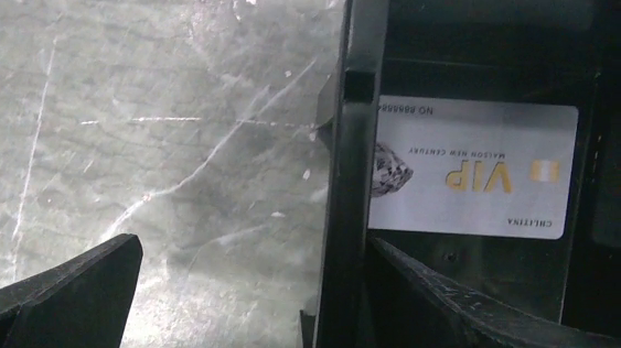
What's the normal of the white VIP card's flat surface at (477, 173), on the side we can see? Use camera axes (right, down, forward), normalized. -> x=0.04, y=0.05, z=-1.00
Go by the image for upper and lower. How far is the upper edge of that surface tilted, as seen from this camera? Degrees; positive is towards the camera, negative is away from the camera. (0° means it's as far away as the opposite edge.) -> 3
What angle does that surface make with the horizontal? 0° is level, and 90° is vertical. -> 0°
